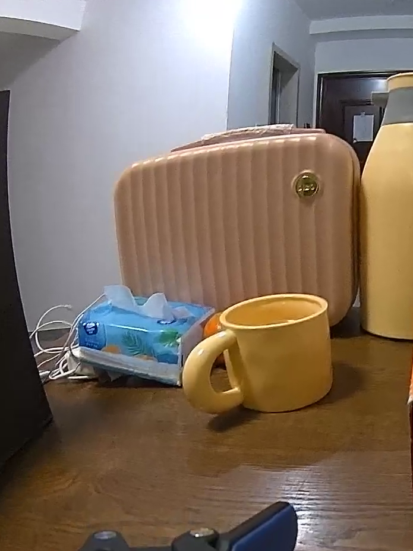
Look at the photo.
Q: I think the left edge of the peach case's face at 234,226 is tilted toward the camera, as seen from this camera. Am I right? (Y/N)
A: N
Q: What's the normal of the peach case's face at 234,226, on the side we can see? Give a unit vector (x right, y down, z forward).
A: [-0.39, 0.22, -0.90]
